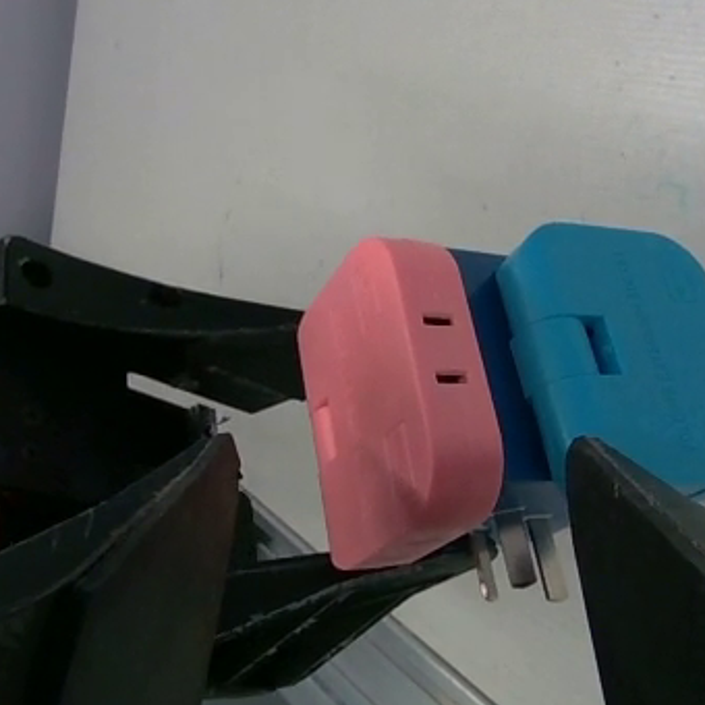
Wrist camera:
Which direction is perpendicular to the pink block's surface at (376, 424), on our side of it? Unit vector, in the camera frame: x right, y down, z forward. x=-0.86, y=-0.04, z=-0.51
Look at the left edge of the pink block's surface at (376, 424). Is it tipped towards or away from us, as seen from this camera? away from us
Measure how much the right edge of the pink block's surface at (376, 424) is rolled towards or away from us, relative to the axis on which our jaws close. 55 deg towards us
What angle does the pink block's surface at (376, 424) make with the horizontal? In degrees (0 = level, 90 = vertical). 11 deg
